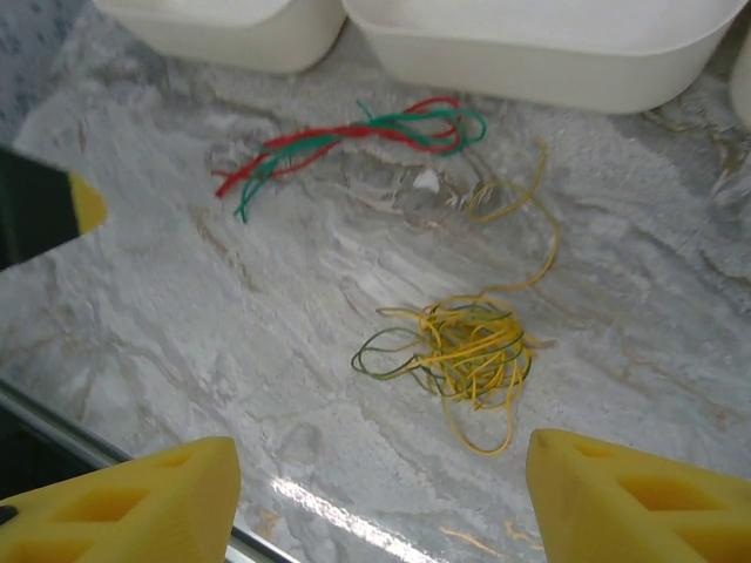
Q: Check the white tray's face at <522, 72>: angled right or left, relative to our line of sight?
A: left
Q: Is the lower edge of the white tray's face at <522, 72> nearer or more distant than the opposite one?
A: more distant
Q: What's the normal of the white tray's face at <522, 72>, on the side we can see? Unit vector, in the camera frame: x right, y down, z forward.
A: [-0.33, 0.94, -0.03]
